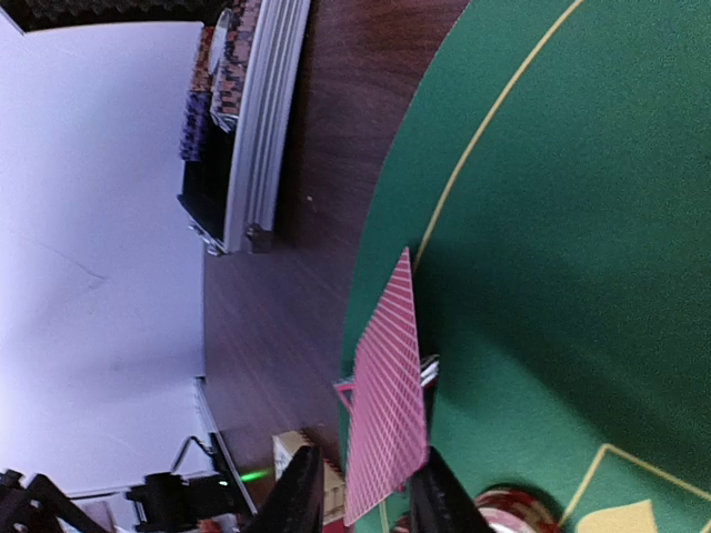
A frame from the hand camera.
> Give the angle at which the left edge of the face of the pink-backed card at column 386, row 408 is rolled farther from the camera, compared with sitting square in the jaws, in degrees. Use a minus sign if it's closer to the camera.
71
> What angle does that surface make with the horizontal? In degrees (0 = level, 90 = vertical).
31°.
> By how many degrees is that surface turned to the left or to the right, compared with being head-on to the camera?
73° left.
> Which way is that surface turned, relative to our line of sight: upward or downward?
Up.
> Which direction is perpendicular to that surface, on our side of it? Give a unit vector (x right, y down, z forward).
(-0.96, -0.25, -0.14)
